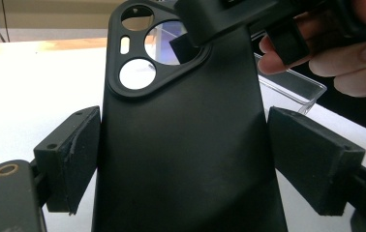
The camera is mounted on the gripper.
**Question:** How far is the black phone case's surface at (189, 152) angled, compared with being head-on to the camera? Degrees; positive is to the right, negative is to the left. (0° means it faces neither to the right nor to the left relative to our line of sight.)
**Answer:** 6

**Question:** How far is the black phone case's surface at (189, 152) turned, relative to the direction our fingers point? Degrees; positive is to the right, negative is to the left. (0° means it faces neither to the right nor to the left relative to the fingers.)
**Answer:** -2

